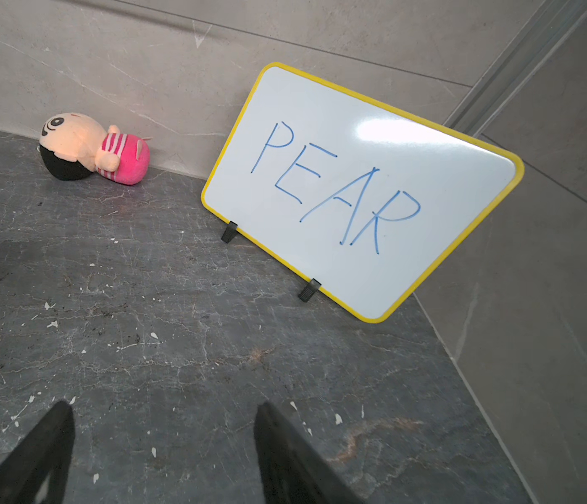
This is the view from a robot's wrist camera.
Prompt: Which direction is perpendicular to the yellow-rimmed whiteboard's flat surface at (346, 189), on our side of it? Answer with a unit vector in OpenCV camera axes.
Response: (-0.19, 0.10, -0.98)

